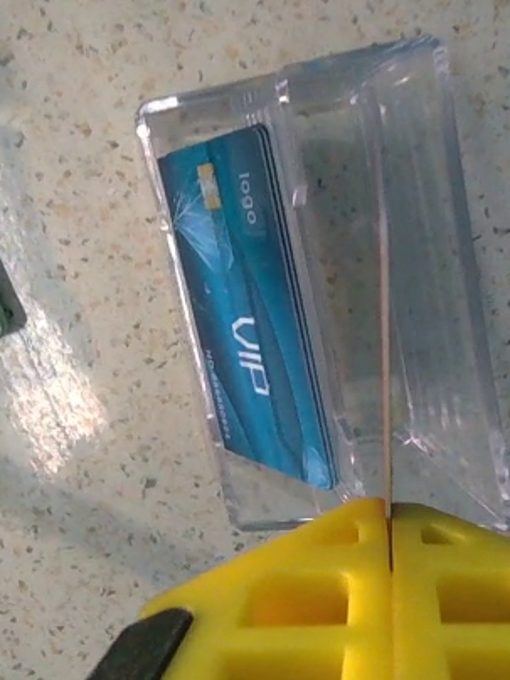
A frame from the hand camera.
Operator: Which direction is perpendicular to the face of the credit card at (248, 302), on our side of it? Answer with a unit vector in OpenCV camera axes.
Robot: [-0.81, 0.29, -0.50]
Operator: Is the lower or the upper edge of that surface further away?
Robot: the lower edge
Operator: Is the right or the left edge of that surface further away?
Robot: the left edge
